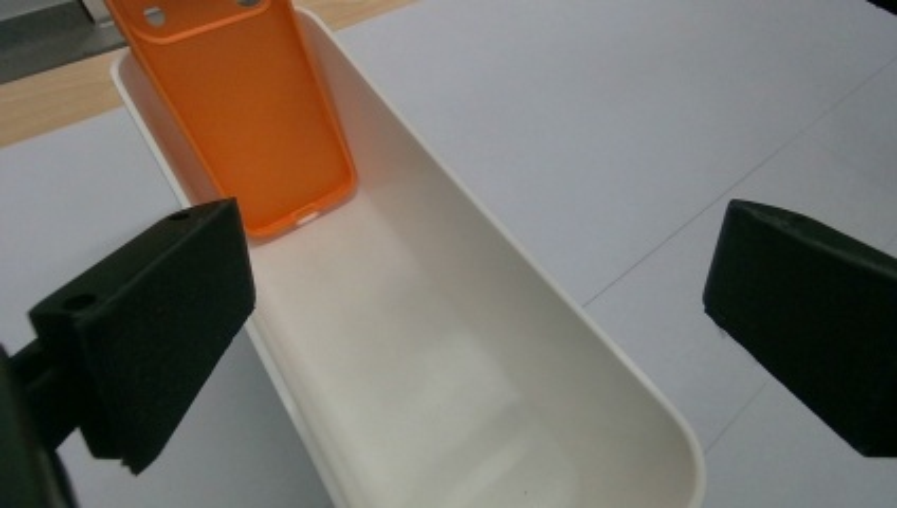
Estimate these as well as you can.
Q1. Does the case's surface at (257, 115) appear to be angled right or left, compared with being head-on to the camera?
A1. Right

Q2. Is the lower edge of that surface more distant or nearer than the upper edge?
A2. More distant

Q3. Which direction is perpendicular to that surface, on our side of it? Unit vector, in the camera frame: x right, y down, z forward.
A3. [0.52, 0.41, -0.75]

